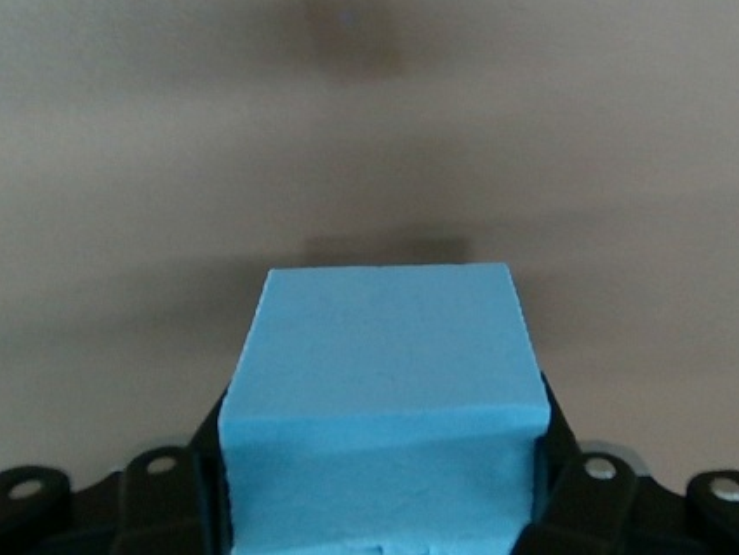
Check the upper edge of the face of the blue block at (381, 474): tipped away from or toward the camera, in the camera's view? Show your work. Normal (right, down, forward): (0.00, 0.36, -0.93)
Result: Toward the camera
